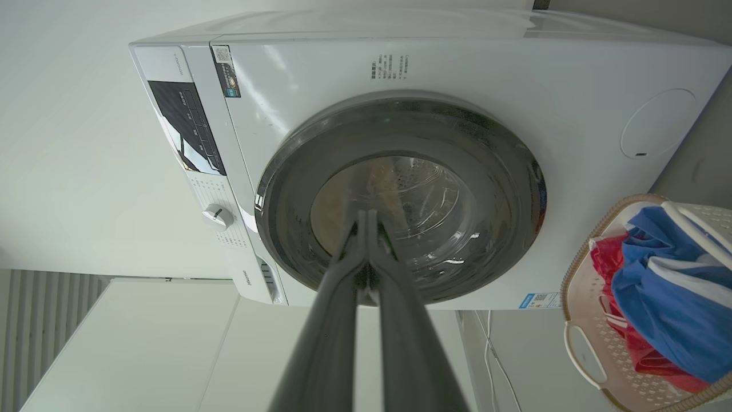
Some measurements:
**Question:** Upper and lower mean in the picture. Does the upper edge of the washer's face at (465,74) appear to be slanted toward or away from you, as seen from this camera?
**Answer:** Toward

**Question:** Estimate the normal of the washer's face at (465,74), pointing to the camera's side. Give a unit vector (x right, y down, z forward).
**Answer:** [-0.02, 0.64, -0.77]

